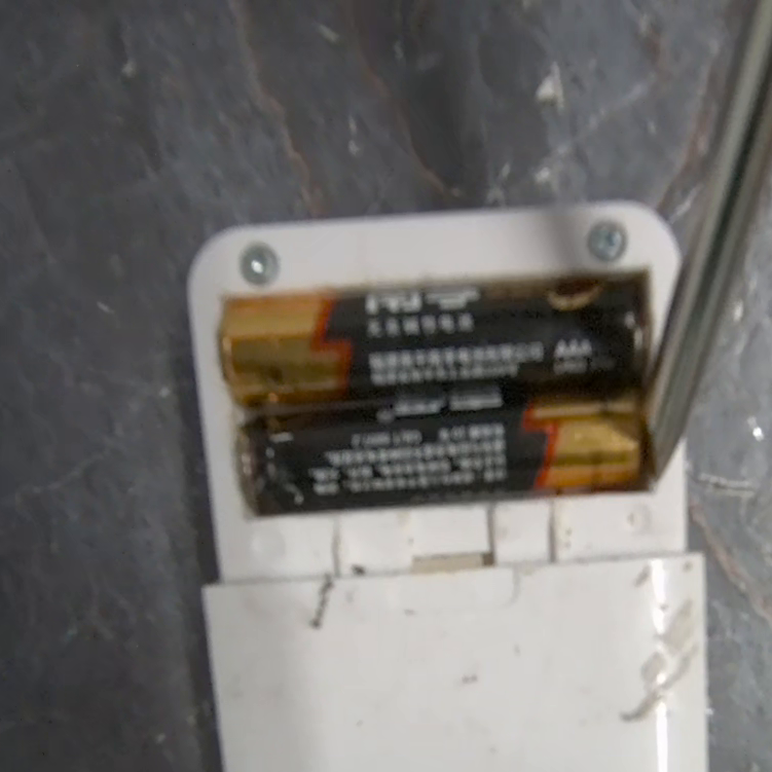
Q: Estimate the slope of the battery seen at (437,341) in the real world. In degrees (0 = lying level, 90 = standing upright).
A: 3 degrees
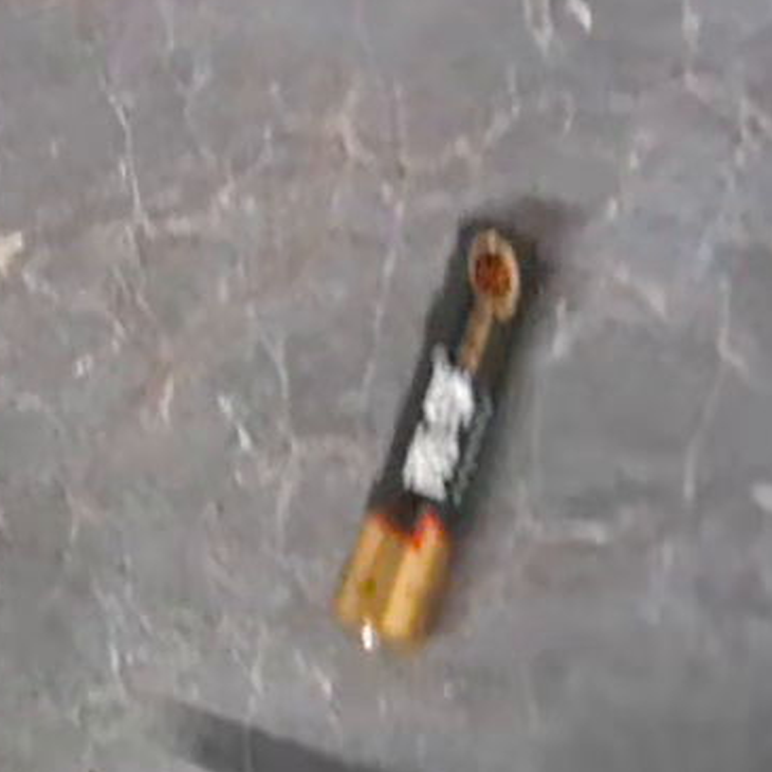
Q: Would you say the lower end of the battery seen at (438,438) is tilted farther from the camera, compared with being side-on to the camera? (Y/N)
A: N
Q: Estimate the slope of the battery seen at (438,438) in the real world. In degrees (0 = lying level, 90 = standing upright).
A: 2 degrees
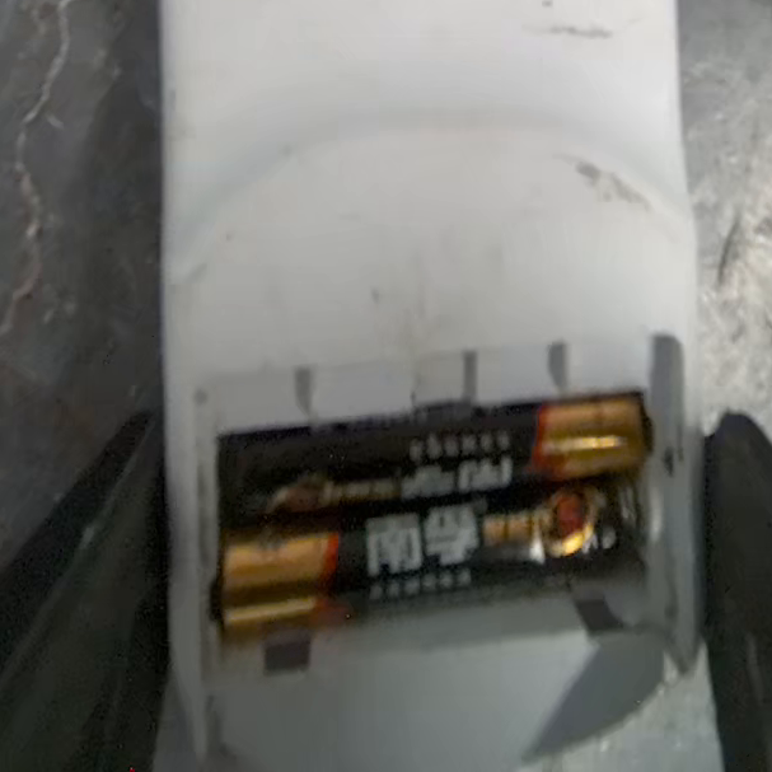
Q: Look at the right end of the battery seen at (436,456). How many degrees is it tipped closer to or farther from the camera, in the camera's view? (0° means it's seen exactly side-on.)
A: 10 degrees farther from the camera
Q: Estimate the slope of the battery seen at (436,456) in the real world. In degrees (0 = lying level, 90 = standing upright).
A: 0 degrees
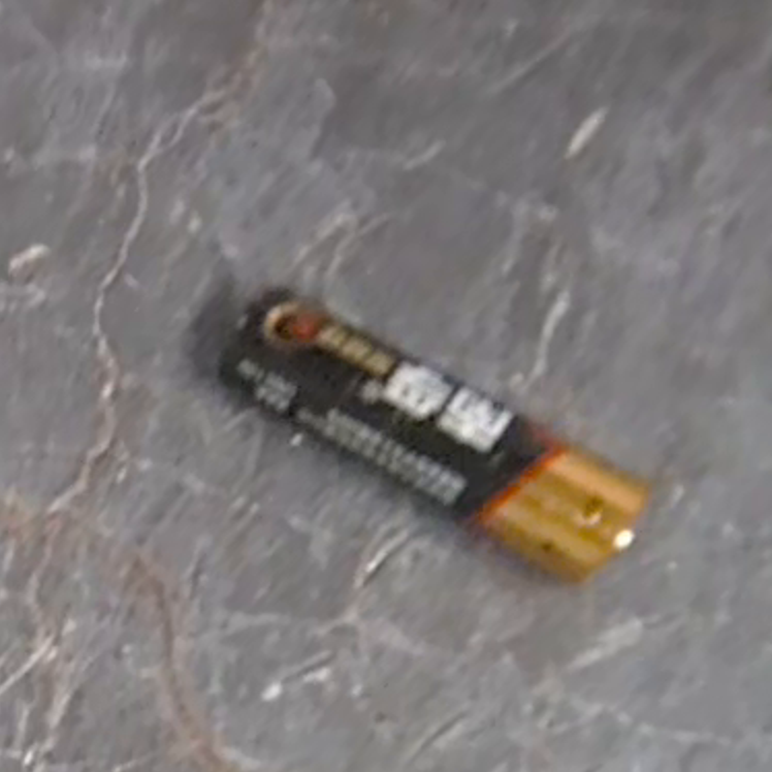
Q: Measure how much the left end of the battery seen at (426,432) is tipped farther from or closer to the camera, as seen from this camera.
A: 2 degrees farther from the camera
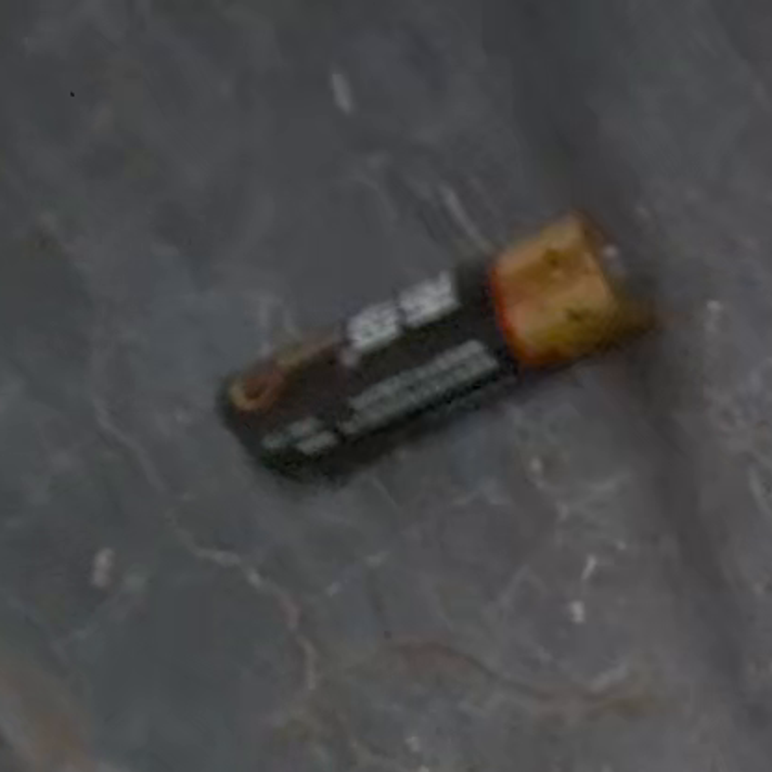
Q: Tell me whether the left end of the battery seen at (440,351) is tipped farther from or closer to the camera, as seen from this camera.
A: farther from the camera
